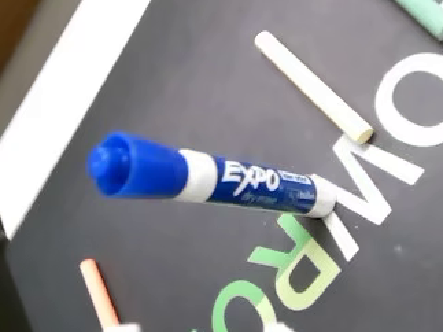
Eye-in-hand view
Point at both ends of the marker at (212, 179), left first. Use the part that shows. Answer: (87, 160) and (335, 199)
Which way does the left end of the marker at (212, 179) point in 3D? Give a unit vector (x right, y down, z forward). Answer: [-0.66, -0.13, -0.74]
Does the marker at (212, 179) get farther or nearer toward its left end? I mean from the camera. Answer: Nearer
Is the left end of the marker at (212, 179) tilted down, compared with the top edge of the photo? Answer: No
